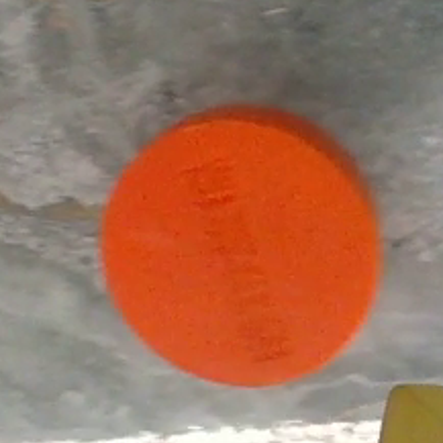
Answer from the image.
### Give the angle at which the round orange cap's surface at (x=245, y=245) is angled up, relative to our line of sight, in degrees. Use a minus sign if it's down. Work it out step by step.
Normal (right, down, forward): [-0.16, 0.27, -0.95]
Result: -18

